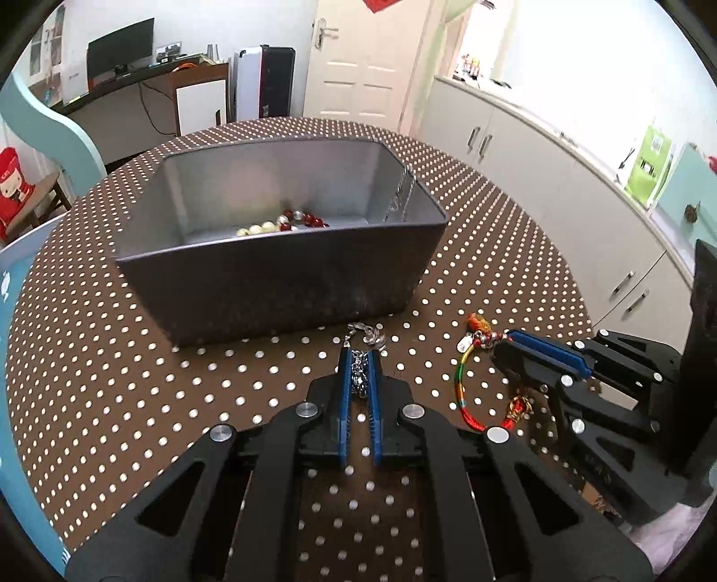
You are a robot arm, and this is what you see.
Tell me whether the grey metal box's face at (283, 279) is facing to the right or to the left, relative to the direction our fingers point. to the right
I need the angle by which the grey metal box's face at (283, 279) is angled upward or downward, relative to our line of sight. 50 degrees downward
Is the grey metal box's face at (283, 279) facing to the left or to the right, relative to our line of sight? to the right
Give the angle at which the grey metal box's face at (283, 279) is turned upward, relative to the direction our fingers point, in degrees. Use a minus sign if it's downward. -39
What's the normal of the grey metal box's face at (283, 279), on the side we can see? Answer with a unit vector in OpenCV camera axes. x=0.29, y=0.78, z=-0.55
